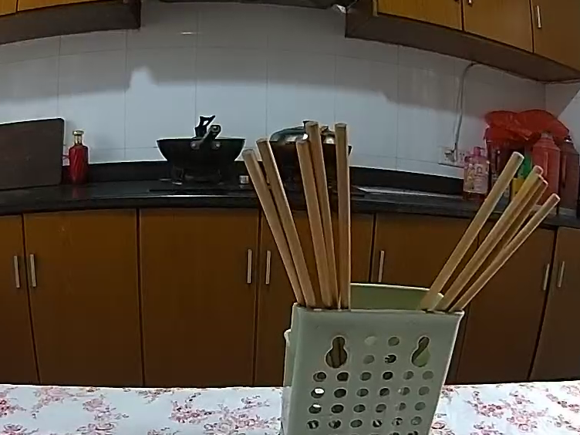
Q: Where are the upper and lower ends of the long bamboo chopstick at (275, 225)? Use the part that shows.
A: (247, 149) and (302, 302)
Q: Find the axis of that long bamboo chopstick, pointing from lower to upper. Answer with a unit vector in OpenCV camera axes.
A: (-0.26, -0.82, -0.51)
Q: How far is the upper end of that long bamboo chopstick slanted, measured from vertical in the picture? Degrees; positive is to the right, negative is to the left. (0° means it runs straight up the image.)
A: -20
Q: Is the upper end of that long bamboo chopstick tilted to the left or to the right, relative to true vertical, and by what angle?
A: 21° left
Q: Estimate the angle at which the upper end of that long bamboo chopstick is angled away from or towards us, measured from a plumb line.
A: 25° towards
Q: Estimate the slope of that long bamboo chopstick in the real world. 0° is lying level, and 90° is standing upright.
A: 59°
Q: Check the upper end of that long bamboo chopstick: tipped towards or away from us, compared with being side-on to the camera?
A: towards
